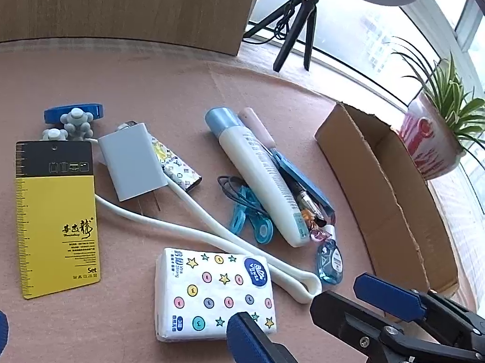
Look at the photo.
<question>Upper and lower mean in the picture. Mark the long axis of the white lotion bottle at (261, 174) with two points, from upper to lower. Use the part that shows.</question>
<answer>(212, 108) and (302, 245)</answer>
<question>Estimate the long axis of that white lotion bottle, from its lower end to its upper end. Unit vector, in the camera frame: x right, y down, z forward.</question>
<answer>(-0.50, -0.78, 0.38)</answer>
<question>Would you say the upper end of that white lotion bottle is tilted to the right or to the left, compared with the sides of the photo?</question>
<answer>left</answer>
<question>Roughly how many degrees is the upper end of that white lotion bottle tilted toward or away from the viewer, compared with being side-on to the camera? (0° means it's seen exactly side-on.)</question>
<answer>23° away</answer>
